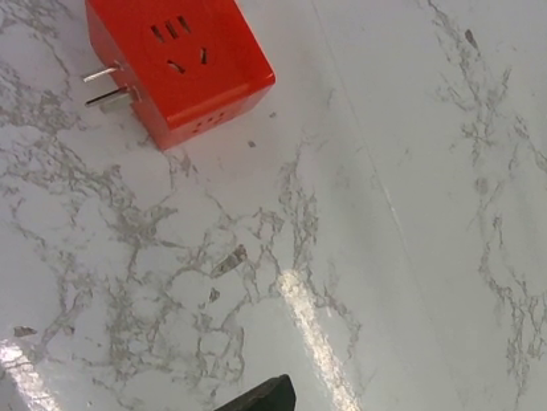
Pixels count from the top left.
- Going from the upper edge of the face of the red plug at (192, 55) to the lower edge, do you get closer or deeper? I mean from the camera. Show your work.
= Normal (right, down, forward): [0.25, -0.08, -0.97]
Result: closer
